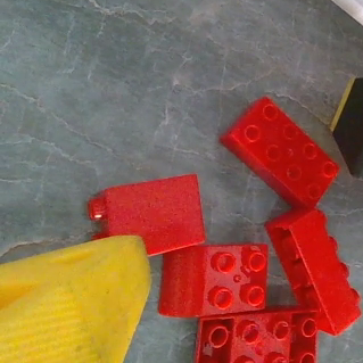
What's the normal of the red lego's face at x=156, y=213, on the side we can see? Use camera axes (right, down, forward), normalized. (0.23, -0.05, -0.97)
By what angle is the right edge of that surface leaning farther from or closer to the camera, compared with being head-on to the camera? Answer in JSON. {"direction": "farther", "degrees": 11}
